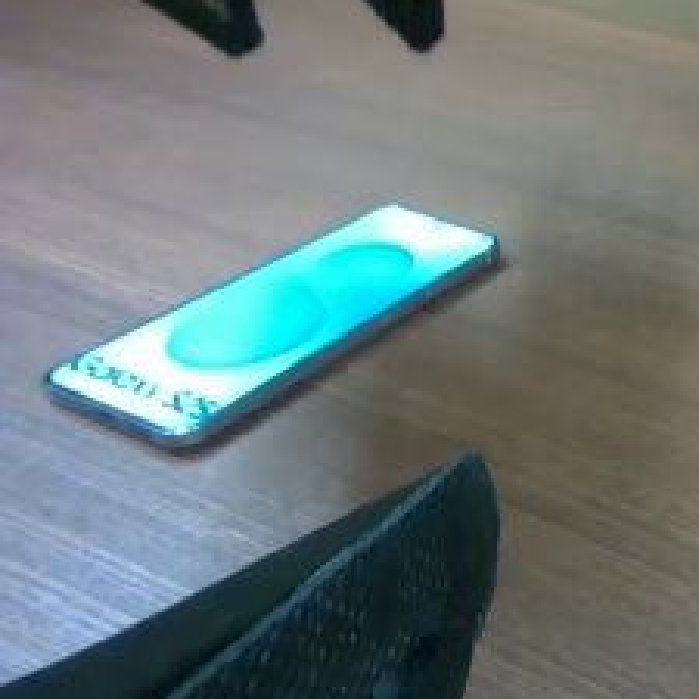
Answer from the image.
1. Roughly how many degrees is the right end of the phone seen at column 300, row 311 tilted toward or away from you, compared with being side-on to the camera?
29 deg away.
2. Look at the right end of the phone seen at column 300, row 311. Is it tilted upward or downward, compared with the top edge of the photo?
Up.
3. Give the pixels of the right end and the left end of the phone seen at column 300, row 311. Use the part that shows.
column 478, row 211 and column 79, row 434
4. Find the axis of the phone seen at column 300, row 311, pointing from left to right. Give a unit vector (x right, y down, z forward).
(0.72, -0.50, 0.49)
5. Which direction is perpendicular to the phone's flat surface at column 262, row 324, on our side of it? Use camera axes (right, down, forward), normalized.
(-0.16, -0.80, -0.58)
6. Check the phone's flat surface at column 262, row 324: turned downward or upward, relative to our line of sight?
Up.
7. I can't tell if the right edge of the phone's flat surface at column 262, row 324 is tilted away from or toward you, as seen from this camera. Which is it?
Toward.
